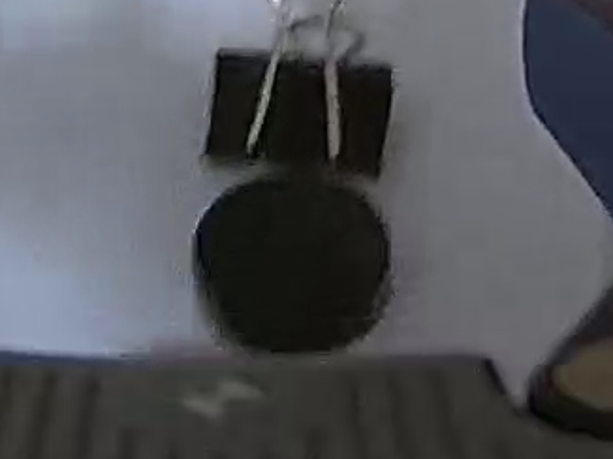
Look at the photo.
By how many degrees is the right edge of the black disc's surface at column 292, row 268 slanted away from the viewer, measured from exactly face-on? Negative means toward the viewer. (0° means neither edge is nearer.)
-10

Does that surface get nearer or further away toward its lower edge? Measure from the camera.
nearer

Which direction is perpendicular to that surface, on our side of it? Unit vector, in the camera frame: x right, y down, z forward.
[-0.14, -0.49, -0.86]

